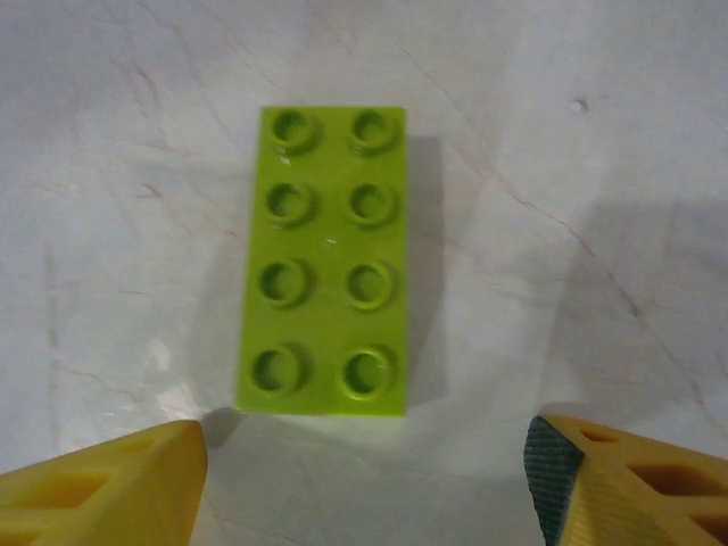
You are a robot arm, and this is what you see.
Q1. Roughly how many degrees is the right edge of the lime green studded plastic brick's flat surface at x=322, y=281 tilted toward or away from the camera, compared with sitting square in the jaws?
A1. 0°

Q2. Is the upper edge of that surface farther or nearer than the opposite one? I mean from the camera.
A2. farther

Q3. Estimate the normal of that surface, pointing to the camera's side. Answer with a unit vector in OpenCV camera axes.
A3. x=0.00, y=-0.25, z=-0.97

